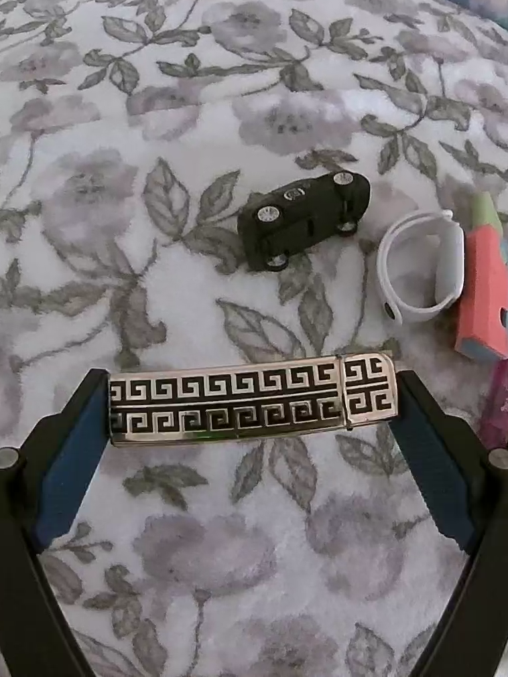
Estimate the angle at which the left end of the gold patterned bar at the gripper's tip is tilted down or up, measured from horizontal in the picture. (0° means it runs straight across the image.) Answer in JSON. {"direction": "down", "degrees": 5}
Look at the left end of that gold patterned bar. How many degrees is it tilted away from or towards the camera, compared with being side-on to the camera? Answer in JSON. {"direction": "none", "degrees": 0}
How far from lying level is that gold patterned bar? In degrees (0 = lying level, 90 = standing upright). 3 degrees
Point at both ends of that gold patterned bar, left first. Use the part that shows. (108, 411) and (396, 384)
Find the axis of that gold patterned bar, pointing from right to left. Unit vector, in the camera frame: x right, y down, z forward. x=-1.00, y=0.09, z=-0.01
